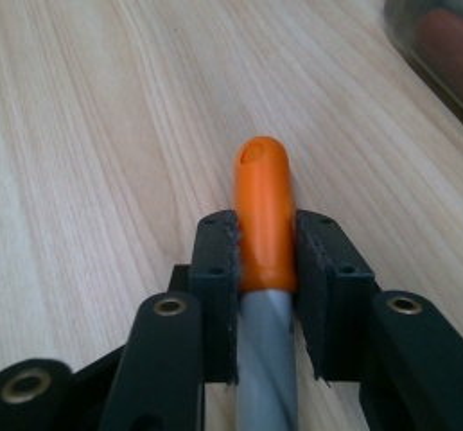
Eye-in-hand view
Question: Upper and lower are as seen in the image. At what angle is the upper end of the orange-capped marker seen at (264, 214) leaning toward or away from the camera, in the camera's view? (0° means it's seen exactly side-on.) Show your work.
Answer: Ends: upper (260, 137); lower (268, 292)
Axis, lower to upper (right, down, forward): x=-0.01, y=-0.90, z=0.44
Result: away from the camera by 27°

